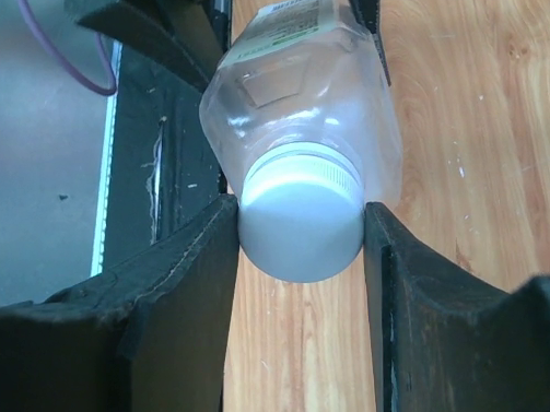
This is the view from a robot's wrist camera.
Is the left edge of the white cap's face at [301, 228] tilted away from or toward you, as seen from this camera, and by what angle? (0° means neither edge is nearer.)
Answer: 1° away
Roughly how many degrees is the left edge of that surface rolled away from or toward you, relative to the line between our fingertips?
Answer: 2° toward
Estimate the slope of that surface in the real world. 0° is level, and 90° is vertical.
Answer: 45°
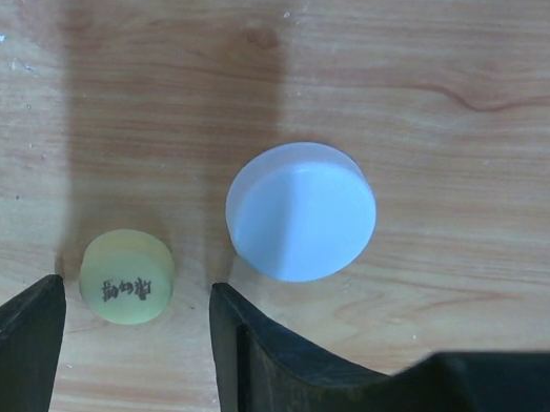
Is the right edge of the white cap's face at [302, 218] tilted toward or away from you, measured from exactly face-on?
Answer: away
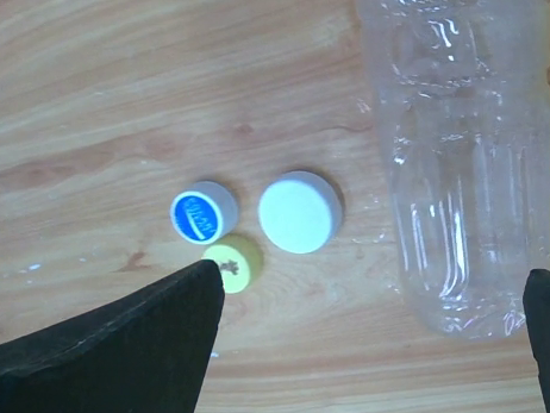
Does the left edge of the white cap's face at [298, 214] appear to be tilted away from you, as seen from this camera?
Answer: yes
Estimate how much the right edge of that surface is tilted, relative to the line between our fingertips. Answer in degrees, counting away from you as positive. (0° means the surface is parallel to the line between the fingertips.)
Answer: -12
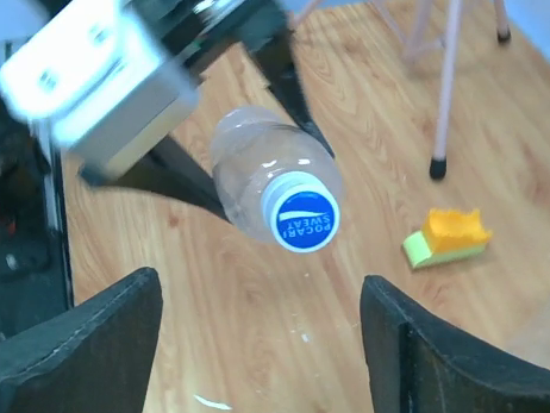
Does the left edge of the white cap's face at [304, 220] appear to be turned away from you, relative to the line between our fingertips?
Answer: no
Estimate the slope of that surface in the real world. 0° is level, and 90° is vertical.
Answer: 54°
